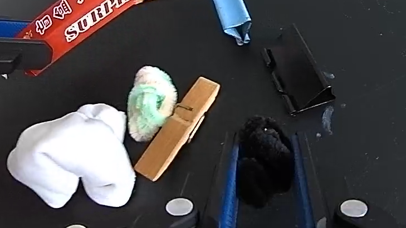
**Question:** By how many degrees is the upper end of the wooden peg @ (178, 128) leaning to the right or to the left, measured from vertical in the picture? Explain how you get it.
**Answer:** Ends: upper (213, 79); lower (144, 178)
Result: Right by 35 deg.

